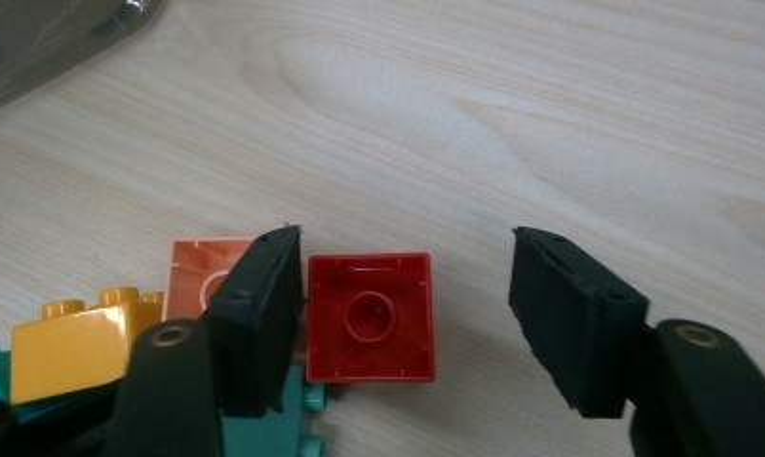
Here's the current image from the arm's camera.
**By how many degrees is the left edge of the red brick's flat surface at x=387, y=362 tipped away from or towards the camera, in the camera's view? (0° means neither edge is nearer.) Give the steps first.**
Normal (right, down, forward): x=-0.06, y=-0.24, z=-0.97
Result: Away by 3°.

